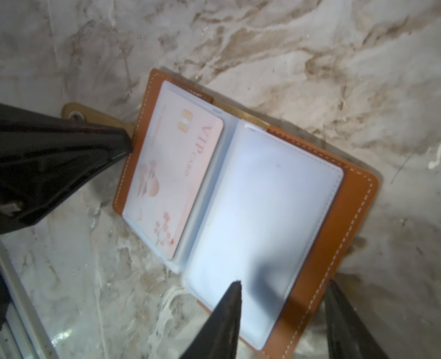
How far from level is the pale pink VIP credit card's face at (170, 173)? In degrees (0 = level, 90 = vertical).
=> 3°
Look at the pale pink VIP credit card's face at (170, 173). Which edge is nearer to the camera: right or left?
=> right
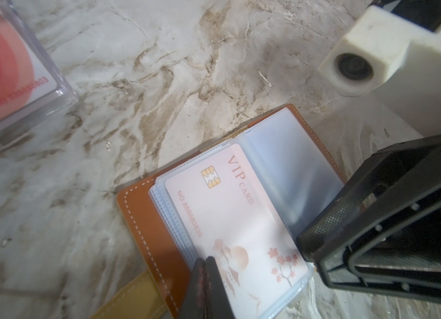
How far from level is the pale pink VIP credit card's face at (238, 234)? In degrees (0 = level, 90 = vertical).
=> 4°
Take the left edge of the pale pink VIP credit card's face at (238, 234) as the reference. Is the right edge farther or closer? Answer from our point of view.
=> farther
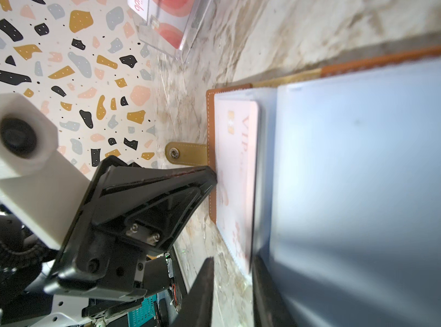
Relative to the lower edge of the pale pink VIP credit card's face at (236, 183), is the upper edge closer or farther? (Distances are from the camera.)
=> closer
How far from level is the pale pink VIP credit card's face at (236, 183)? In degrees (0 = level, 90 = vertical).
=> 6°
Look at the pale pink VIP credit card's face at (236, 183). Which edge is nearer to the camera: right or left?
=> right
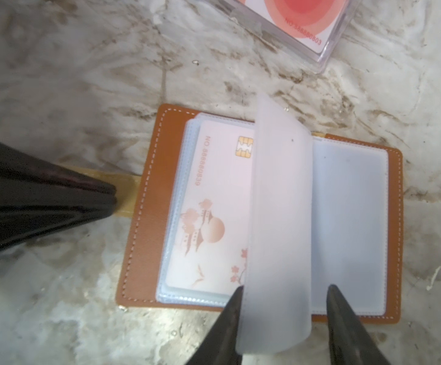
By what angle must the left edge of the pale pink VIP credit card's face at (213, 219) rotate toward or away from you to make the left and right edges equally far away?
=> turn it 15° toward me
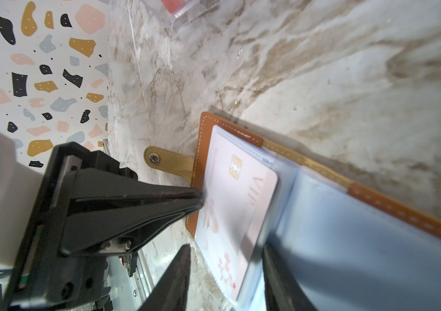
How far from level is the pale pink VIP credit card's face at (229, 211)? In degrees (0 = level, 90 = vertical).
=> 5°
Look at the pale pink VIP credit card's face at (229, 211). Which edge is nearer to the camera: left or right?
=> right
